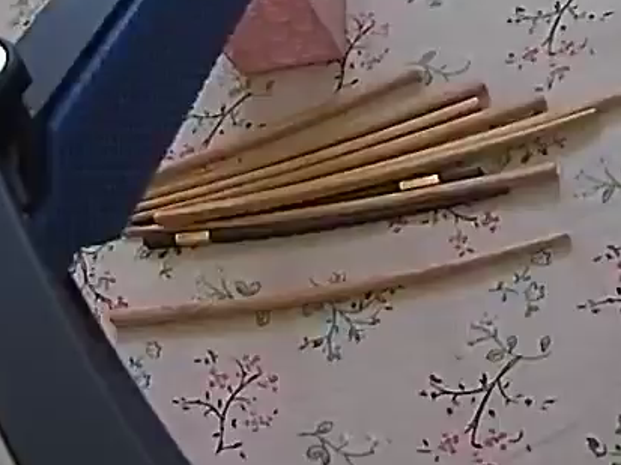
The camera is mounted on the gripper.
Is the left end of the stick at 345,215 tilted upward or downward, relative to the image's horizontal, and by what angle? down by 10°
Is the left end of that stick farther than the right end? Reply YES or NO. YES
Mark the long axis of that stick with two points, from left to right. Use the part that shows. 131,241 and 557,167
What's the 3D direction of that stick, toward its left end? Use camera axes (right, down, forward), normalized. x=-0.92, y=0.20, z=0.32
